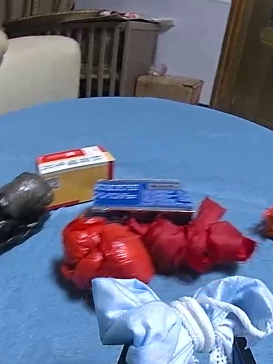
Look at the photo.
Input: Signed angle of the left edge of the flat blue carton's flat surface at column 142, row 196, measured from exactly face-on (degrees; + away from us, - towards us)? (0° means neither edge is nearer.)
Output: -3
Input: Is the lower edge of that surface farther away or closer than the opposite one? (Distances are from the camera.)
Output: Closer.
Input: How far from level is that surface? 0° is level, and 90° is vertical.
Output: 2°.
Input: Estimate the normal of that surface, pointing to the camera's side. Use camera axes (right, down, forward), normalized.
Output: [0.02, -0.86, -0.51]
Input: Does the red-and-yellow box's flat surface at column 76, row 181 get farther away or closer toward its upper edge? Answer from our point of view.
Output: Closer.
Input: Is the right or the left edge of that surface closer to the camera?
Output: Left.
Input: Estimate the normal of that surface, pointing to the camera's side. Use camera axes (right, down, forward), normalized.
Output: [0.37, 0.44, -0.82]
